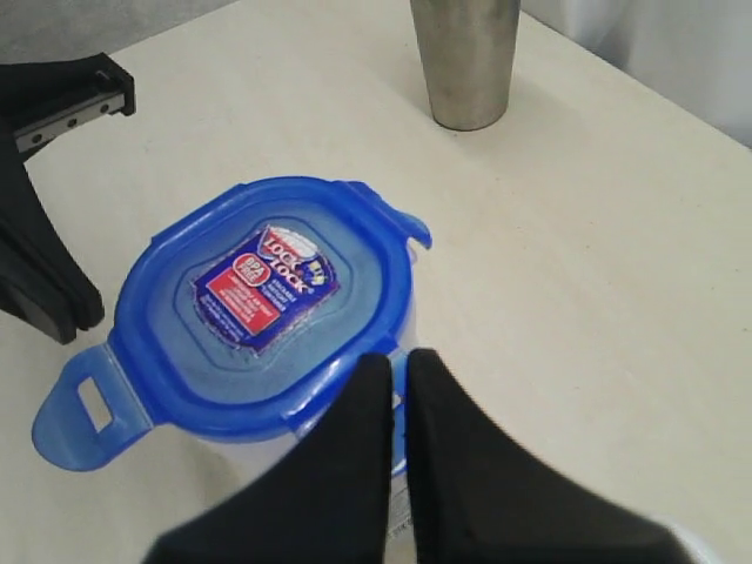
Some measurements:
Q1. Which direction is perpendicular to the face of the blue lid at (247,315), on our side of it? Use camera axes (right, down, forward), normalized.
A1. [-0.22, -0.51, -0.83]

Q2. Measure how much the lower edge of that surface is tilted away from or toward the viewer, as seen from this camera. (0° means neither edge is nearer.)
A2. 31° toward the viewer.

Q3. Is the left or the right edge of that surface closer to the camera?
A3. The right edge.

